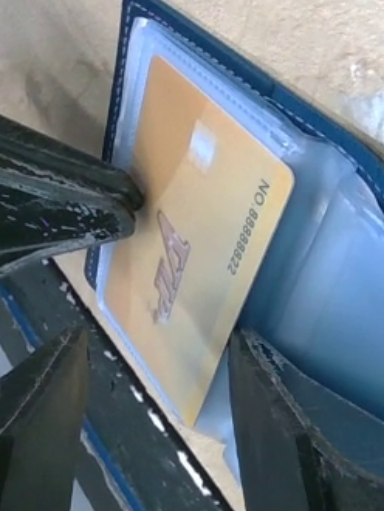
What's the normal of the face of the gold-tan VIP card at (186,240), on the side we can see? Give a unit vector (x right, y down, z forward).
x=-0.80, y=0.22, z=-0.55
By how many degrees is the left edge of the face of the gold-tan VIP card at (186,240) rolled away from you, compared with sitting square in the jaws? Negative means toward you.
56
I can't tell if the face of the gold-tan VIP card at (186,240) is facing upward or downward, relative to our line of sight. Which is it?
Downward
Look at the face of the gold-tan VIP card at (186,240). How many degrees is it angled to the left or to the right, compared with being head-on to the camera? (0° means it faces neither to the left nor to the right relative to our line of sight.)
To the left by 56 deg
